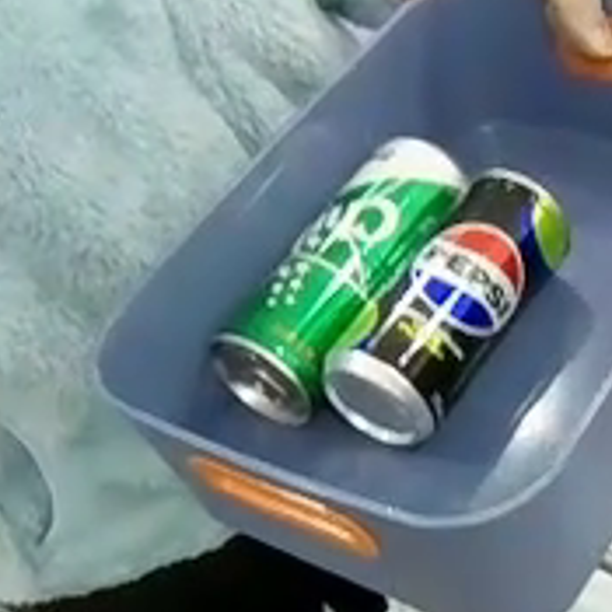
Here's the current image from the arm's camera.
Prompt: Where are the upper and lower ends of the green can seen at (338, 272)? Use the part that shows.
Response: (439, 147) and (239, 400)

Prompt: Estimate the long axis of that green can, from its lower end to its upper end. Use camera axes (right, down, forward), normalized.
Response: (0.56, -0.73, 0.39)

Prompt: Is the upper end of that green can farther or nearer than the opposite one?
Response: Farther.

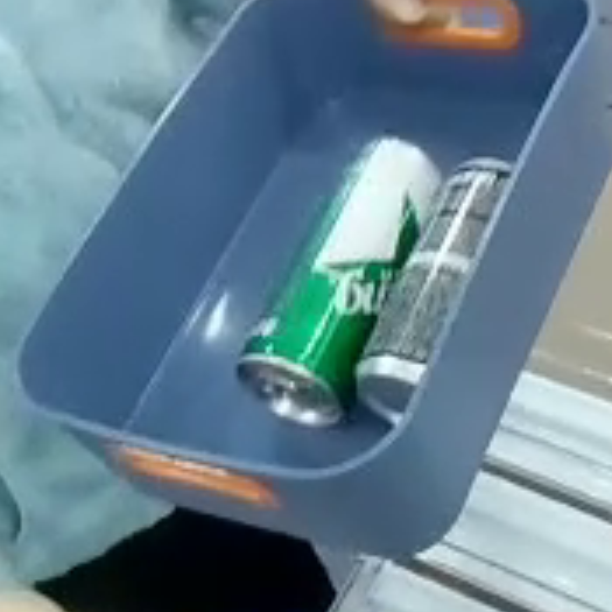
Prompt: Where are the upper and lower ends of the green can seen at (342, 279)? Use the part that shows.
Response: (411, 145) and (276, 415)

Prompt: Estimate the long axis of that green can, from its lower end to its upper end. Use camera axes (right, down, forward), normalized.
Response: (0.41, -0.84, 0.35)

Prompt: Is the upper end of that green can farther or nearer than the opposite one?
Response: Farther.

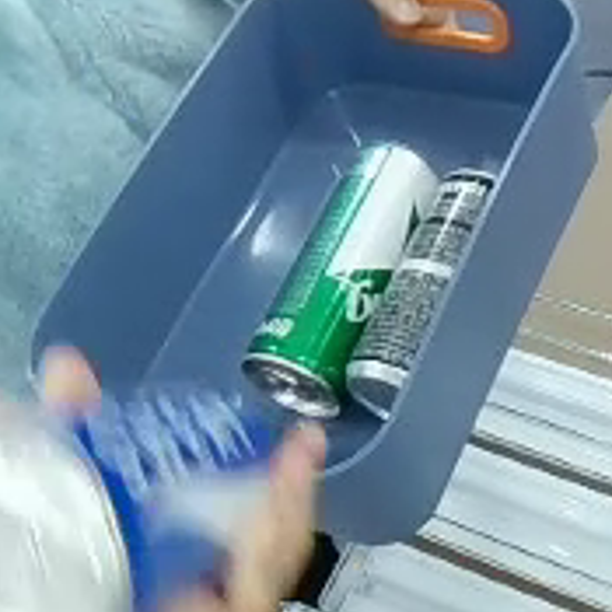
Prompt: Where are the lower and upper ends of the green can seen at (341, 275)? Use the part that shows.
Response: (277, 402) and (408, 150)

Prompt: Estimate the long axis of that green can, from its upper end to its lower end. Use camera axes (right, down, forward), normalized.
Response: (-0.43, 0.83, -0.34)

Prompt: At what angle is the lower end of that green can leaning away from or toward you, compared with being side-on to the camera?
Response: 22 degrees toward.

